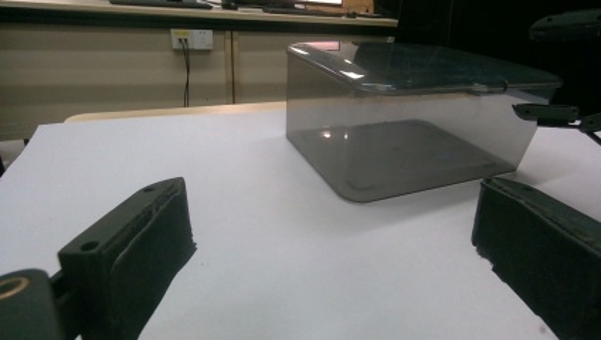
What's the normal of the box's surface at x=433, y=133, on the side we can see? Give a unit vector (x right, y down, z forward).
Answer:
[0.37, 0.48, -0.79]
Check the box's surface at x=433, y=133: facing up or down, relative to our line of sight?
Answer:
down
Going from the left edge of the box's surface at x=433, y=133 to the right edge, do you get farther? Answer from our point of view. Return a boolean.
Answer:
true
